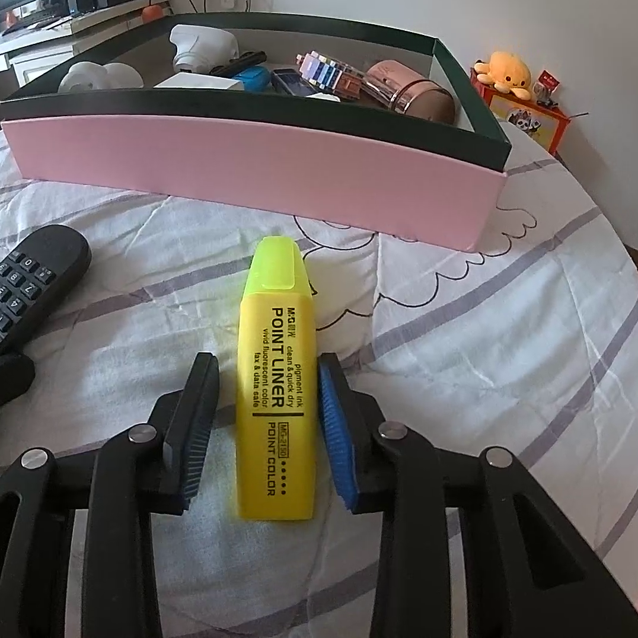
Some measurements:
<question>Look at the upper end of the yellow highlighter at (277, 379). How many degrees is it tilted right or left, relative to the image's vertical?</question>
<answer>0 deg</answer>
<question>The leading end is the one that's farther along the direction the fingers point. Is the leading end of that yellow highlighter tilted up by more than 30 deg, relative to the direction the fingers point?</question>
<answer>yep</answer>
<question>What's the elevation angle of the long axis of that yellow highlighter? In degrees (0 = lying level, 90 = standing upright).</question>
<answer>6 deg</answer>
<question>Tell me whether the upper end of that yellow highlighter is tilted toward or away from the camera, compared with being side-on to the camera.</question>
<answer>away from the camera</answer>
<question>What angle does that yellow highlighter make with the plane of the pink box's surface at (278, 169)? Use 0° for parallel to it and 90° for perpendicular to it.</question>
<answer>74 deg</answer>
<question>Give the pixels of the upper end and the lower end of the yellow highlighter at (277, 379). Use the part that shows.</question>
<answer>(277, 236) and (275, 520)</answer>
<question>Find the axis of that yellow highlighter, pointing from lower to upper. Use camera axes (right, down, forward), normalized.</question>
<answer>[-0.06, -0.88, 0.46]</answer>
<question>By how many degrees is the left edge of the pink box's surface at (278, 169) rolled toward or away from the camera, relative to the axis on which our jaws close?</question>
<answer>16 deg away from the camera</answer>
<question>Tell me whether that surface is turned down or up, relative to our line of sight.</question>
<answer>down</answer>
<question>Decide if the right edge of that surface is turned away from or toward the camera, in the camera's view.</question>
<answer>toward the camera</answer>
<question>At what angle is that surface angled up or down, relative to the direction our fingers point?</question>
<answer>33 deg down</answer>
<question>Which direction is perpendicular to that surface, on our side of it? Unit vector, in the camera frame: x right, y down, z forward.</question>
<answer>[-0.18, 0.79, -0.59]</answer>
